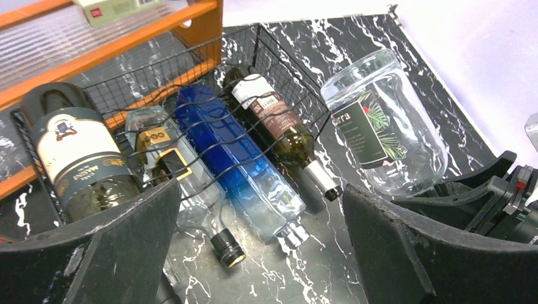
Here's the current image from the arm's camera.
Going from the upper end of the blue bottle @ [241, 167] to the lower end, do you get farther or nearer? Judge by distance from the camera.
nearer
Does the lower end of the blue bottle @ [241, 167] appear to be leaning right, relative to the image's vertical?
yes
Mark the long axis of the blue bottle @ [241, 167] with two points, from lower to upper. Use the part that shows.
[299, 245] and [182, 89]
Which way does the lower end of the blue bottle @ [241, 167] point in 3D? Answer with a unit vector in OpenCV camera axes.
(0.60, 0.75, -0.27)
